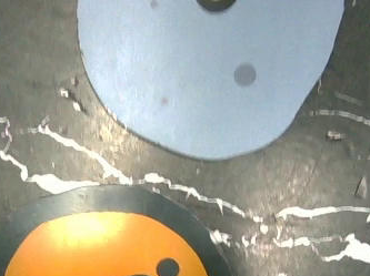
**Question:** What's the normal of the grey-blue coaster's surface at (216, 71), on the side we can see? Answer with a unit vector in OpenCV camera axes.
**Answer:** [0.11, -0.14, -0.98]

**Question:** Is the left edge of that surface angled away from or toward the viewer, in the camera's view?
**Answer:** Toward the viewer.

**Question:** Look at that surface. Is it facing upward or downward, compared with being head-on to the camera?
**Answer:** Upward.

